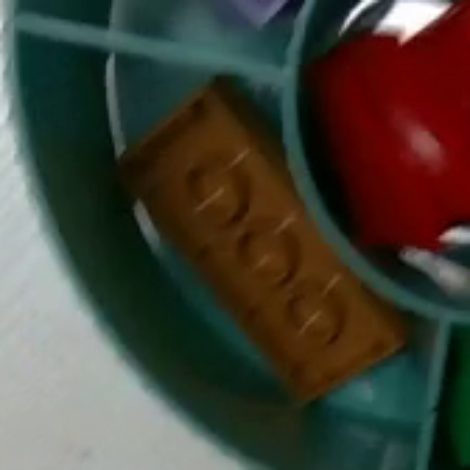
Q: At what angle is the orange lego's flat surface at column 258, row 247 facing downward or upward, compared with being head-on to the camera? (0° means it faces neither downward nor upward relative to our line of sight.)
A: 18° downward
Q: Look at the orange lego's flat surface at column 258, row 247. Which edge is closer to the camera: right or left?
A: the right edge
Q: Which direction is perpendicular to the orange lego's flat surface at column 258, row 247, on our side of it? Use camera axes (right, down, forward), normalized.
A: x=-0.33, y=0.29, z=-0.90
